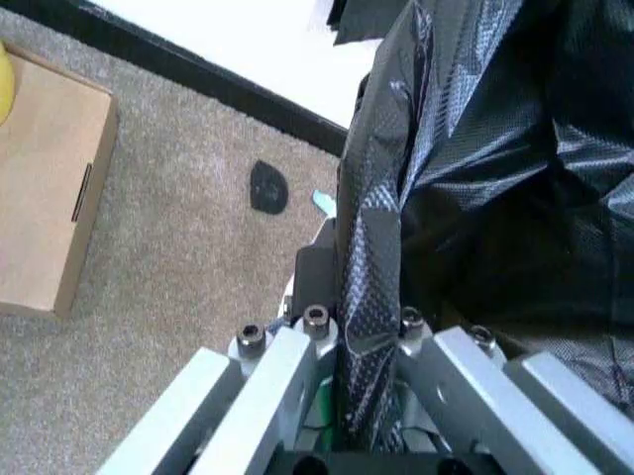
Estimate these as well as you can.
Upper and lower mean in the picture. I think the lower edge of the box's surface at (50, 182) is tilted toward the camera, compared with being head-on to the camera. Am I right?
Yes.
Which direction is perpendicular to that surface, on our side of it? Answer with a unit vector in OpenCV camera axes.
[0.49, -0.28, -0.83]
